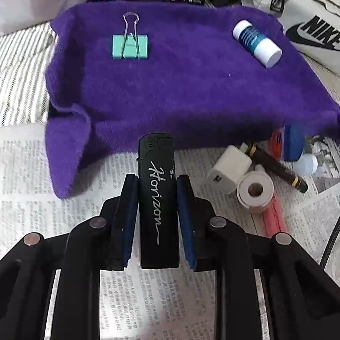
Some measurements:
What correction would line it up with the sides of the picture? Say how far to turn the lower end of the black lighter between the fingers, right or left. turn it left by 3 degrees
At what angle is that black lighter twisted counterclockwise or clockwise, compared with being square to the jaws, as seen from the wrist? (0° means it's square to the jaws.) counterclockwise by 4 degrees
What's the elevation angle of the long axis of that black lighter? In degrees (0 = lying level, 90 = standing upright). 7 degrees
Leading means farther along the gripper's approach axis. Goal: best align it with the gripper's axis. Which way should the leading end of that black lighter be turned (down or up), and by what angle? turn it down by 48 degrees
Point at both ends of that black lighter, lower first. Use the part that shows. <162, 268> and <153, 133>
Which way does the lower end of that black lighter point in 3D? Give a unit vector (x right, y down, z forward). (0.08, 0.97, -0.25)
